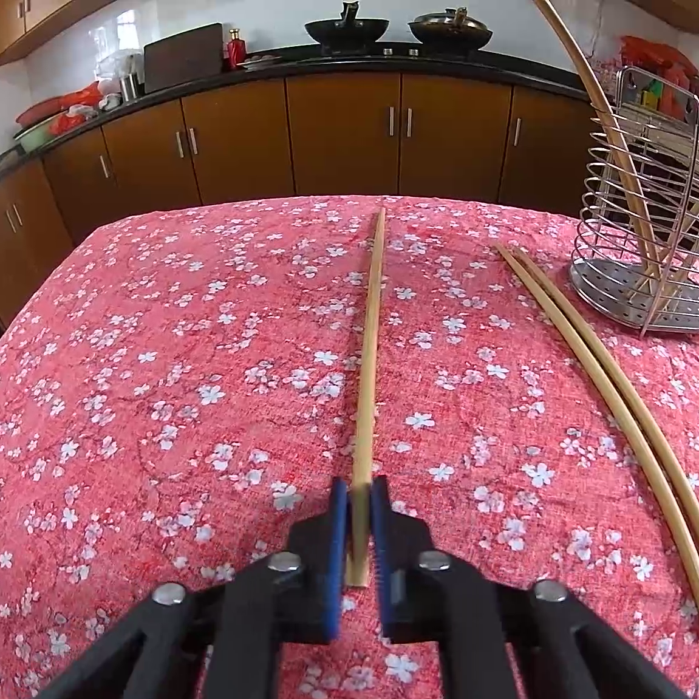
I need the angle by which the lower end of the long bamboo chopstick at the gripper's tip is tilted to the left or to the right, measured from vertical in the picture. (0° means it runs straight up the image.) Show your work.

Ends: lower (x=354, y=586); upper (x=379, y=207)
Result: left by 4°

